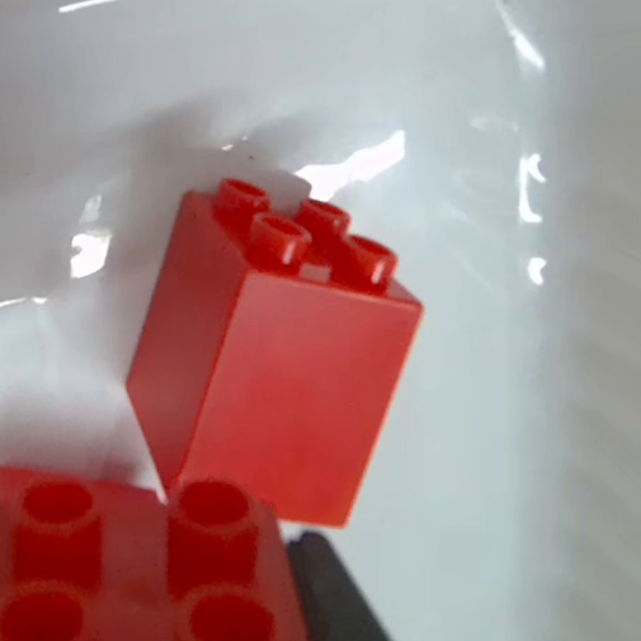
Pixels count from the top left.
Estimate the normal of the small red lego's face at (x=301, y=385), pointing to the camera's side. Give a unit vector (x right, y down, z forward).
(0.42, 0.43, -0.80)
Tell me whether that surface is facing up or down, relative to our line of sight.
Down
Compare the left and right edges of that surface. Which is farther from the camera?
The right edge
